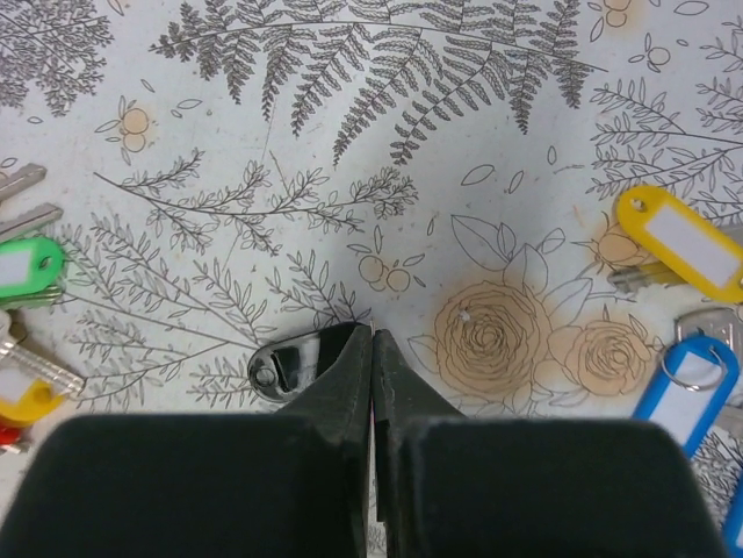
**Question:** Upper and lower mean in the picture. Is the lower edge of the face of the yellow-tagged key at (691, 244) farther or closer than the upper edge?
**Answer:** closer

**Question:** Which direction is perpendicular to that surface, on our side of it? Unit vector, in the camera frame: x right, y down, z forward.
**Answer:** x=-0.02, y=-0.32, z=-0.95

